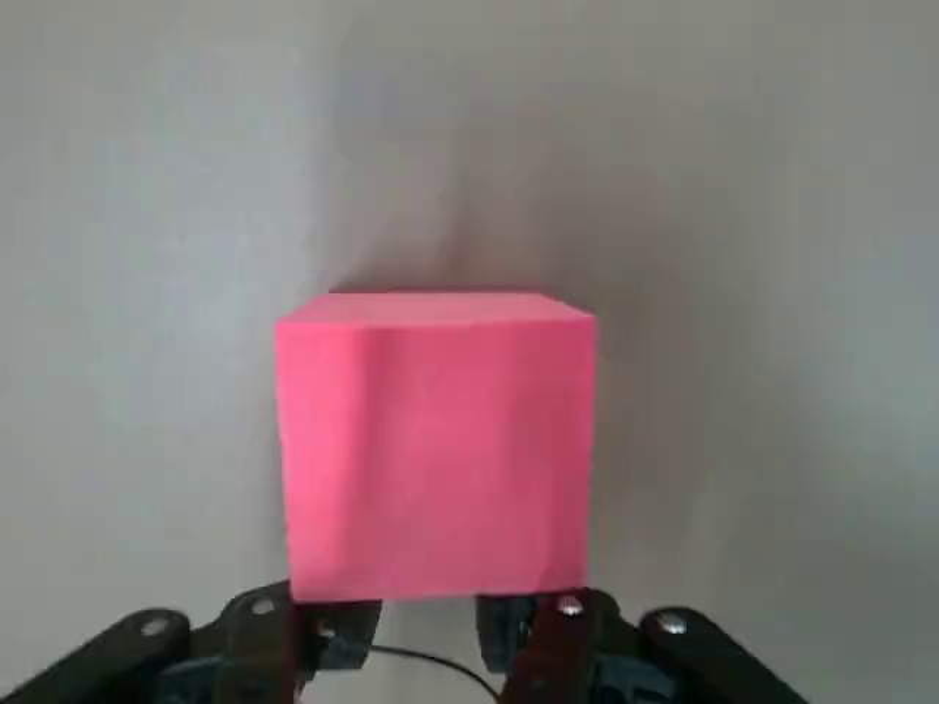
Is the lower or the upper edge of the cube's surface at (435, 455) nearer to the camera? The upper edge.
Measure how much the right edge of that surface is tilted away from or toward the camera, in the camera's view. 2° away from the camera.
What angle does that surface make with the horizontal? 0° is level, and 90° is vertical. 2°.
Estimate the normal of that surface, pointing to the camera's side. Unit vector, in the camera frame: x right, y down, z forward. [0.09, 0.15, -0.99]
